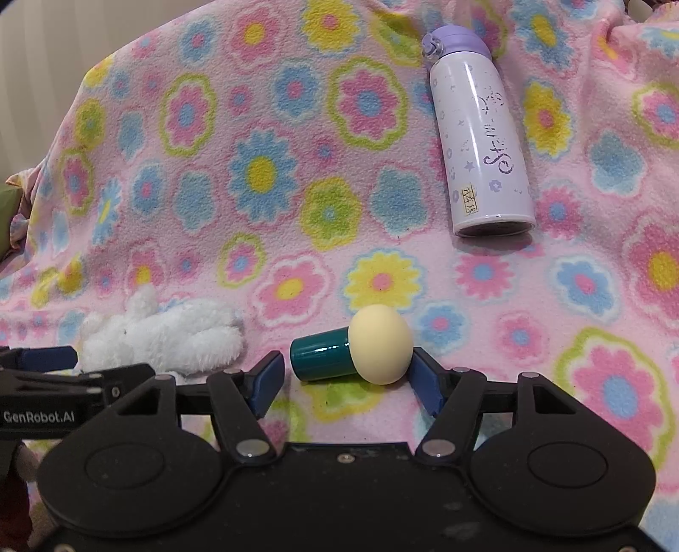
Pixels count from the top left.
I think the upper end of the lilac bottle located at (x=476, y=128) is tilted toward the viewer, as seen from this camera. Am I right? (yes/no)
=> no
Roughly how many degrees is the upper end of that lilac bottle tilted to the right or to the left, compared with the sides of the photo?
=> 11° to the left
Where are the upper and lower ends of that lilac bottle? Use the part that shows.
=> (x=449, y=25) and (x=490, y=236)
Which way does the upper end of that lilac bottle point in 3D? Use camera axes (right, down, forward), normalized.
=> [0.00, -1.00, 0.09]
